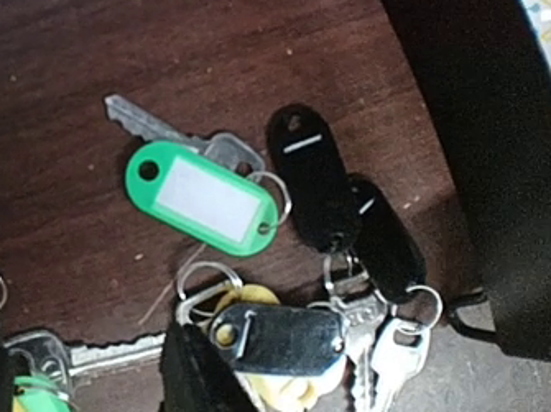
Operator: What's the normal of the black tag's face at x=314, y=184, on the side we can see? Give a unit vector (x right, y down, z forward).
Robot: [0.31, -0.08, -0.95]
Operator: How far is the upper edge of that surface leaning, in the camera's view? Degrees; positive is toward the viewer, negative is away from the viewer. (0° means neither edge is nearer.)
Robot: -7
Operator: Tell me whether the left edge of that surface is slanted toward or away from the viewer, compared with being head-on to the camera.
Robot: toward
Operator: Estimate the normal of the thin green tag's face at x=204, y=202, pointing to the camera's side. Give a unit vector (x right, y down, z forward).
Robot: [0.33, -0.03, -0.94]
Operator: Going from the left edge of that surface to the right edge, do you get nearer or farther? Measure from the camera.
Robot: farther
